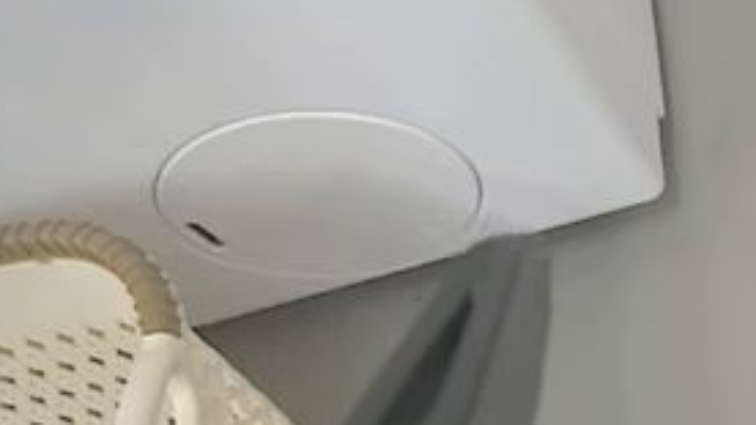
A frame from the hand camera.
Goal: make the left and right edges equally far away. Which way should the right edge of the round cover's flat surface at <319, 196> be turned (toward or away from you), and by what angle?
turn it 3° away from me
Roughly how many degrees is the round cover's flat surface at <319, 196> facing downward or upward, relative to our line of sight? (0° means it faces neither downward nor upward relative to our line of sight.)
58° downward
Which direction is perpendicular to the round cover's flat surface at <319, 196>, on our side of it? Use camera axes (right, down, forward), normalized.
(0.00, 0.85, -0.52)
